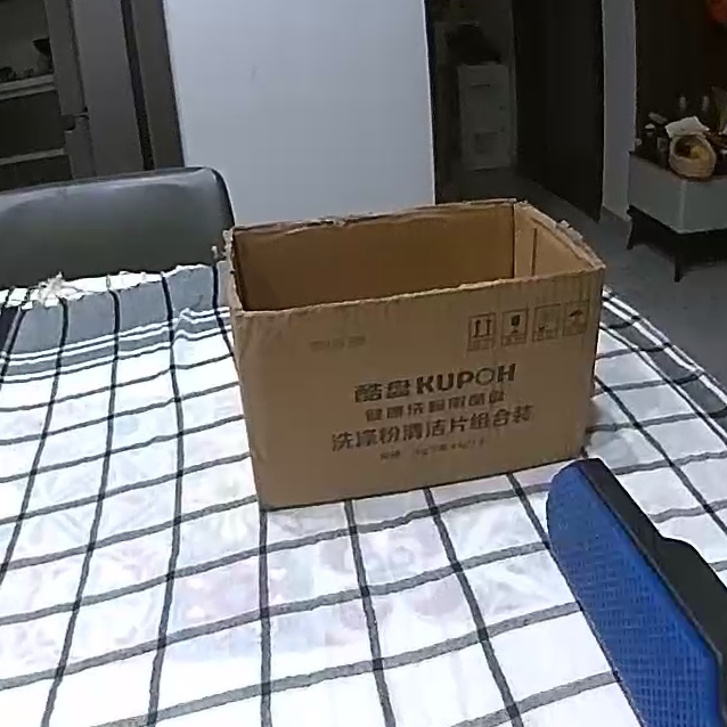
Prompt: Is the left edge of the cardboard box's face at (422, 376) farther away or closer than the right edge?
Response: closer

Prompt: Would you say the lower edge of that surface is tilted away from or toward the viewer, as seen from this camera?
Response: away

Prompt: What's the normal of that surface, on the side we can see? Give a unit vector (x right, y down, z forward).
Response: (0.18, 0.52, -0.84)

